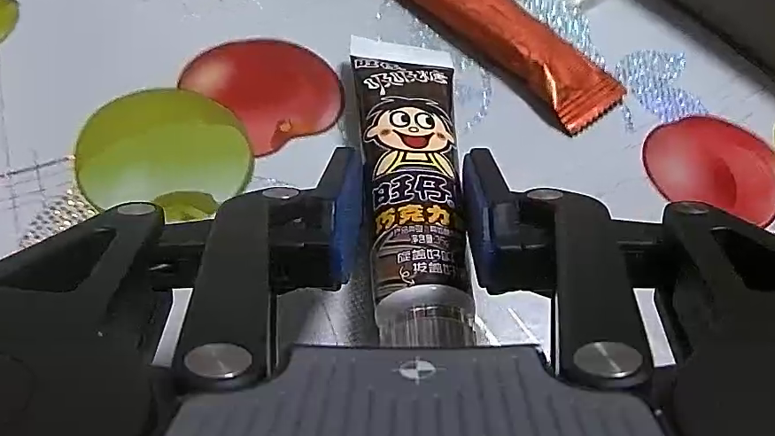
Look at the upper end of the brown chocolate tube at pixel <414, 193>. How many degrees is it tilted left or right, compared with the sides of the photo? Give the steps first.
Ends: upper <394, 33>; lower <435, 351>
Result: left by 7 degrees
